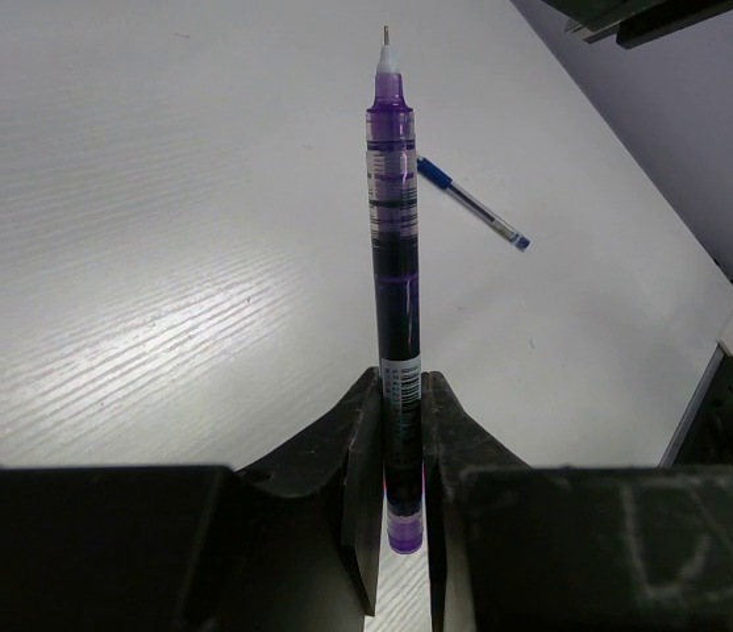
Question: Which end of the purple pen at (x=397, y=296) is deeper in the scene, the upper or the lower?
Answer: Lower.

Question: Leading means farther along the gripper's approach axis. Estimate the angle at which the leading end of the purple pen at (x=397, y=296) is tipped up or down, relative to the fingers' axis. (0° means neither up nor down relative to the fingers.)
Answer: Up by 61 degrees.

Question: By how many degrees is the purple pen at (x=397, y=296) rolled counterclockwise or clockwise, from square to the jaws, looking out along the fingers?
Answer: 0 degrees.

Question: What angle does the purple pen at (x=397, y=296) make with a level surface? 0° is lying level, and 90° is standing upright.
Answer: 42 degrees.

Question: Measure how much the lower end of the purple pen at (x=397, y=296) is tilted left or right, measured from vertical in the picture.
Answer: Right by 2 degrees.

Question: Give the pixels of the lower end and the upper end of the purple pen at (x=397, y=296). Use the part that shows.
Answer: (x=406, y=552) and (x=388, y=28)

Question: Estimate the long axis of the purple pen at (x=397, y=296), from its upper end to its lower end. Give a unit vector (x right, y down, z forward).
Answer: (0.05, 0.93, 0.36)

